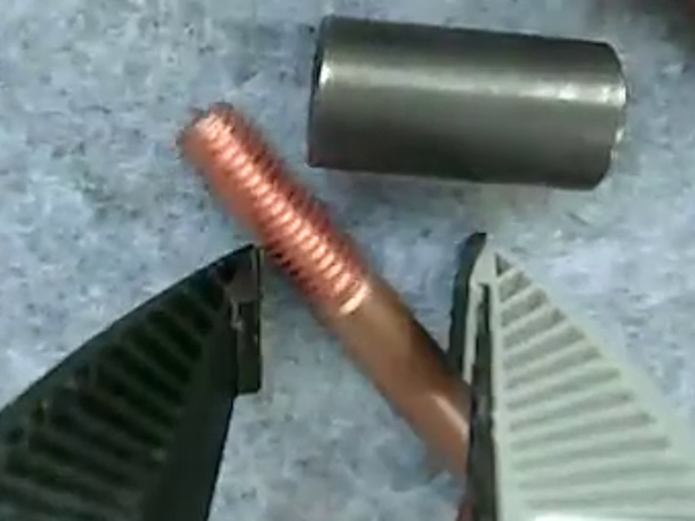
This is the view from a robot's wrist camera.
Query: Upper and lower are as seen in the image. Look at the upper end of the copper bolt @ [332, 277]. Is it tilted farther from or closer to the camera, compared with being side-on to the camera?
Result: closer
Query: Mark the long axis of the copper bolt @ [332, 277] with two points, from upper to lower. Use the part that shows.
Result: [193, 114] and [482, 455]
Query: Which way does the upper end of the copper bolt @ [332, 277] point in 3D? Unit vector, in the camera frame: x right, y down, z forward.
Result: (-0.61, -0.72, -0.31)
